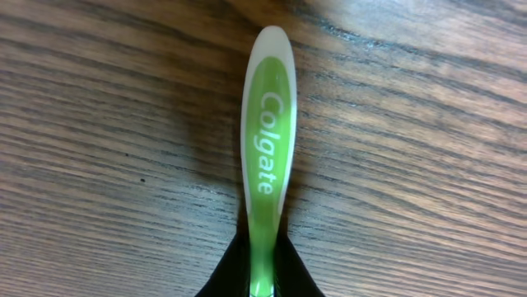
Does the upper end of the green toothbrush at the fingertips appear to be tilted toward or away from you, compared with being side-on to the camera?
Toward me
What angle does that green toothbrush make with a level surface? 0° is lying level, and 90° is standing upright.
7°
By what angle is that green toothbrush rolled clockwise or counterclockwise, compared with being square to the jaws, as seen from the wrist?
Clockwise by 2°
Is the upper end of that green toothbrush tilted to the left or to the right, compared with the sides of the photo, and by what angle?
To the right by 3°
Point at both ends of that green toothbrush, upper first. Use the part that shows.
[275, 26] and [259, 296]
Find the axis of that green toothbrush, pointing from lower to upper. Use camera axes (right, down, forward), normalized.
x=0.05, y=-0.92, z=-0.39
